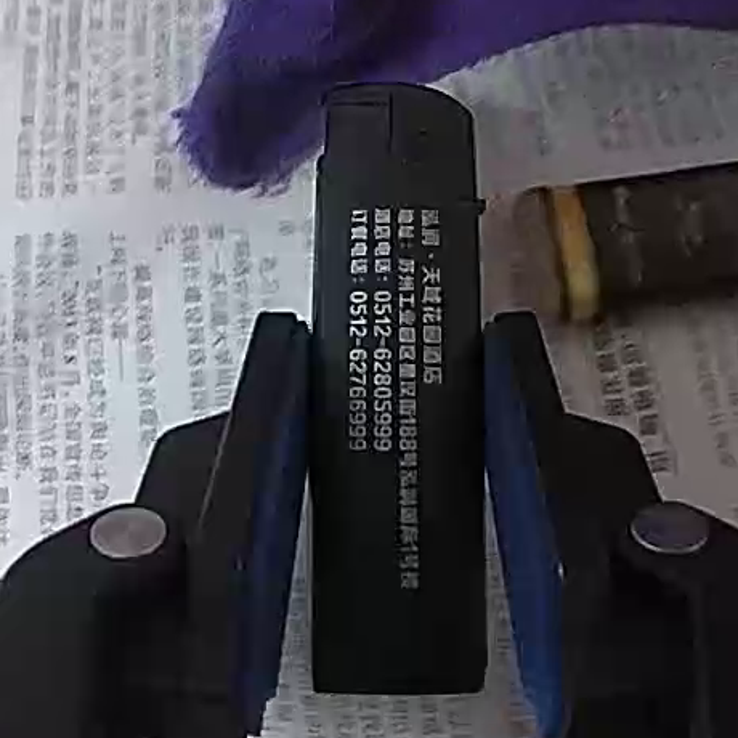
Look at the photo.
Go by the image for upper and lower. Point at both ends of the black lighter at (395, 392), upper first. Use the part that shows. (396, 85) and (393, 695)
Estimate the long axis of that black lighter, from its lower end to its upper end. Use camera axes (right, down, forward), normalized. [0.01, -0.98, 0.19]
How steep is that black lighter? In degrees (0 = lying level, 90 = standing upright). 4°
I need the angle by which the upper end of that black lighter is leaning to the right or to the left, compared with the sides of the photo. 0°
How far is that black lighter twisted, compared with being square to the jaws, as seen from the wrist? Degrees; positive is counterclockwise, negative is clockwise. 0
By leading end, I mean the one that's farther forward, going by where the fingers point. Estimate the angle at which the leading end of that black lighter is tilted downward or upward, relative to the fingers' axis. 48° upward
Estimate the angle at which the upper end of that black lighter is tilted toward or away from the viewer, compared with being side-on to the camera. 11° away from the viewer
